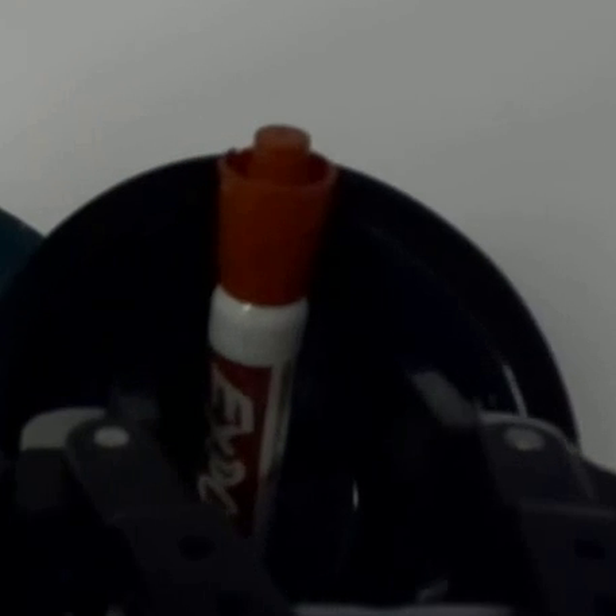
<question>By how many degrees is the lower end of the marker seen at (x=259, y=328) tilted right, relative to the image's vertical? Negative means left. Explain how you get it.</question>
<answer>Ends: lower (x=234, y=532); upper (x=284, y=126)
Result: -7</answer>
